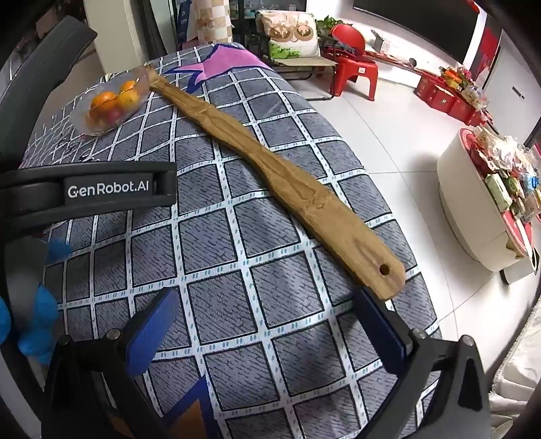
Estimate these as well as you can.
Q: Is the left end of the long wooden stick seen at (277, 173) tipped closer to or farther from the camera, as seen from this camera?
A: Farther.
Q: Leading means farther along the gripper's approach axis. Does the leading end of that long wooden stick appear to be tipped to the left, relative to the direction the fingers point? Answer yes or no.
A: Yes.
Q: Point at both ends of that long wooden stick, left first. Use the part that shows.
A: (142, 74) and (398, 292)
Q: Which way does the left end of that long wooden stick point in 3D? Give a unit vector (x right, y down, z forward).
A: [-0.65, -0.67, 0.35]
